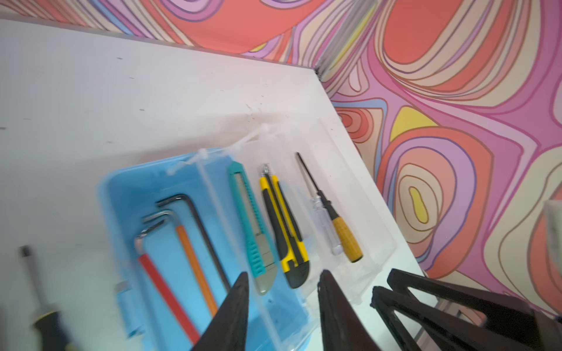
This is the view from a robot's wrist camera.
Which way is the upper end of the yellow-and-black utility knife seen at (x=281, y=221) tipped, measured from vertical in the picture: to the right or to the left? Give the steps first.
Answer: Ends: upper (x=262, y=165); lower (x=303, y=285)
Result: Left
